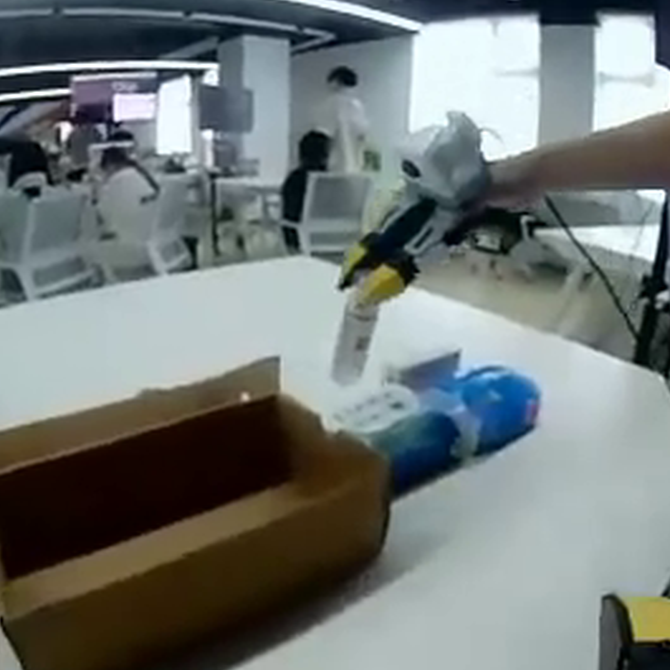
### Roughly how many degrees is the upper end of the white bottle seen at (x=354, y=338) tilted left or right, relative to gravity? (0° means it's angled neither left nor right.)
Right by 9 deg

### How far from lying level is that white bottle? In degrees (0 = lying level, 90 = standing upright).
79 deg

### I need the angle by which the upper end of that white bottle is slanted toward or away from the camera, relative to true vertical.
Toward by 6 deg

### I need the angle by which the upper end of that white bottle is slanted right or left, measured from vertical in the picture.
Right by 13 deg

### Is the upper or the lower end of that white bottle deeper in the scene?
Lower

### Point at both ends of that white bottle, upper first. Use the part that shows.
(x=365, y=291) and (x=343, y=384)

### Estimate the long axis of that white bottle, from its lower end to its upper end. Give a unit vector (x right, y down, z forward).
(0.19, -0.87, -0.45)

